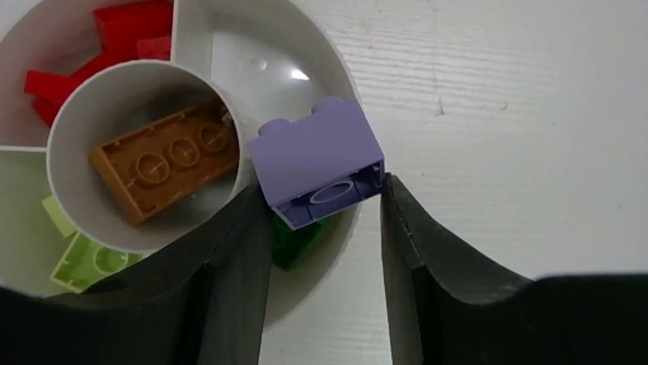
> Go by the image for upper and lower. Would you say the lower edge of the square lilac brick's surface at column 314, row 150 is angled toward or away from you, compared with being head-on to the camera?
Toward.
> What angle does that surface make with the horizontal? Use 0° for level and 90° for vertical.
21 degrees.
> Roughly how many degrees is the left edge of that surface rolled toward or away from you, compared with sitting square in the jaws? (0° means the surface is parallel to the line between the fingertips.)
5 degrees away.
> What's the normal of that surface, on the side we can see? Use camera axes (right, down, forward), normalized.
x=-0.14, y=-0.25, z=-0.96
